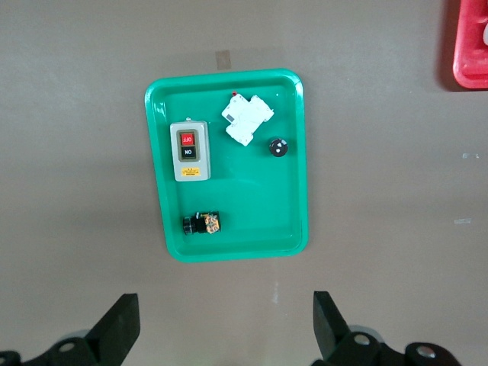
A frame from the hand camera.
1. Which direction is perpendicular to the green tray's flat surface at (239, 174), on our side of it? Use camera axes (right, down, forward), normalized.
x=-0.01, y=0.24, z=-0.97
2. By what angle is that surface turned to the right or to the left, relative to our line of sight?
left by 2°
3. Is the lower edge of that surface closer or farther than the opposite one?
farther
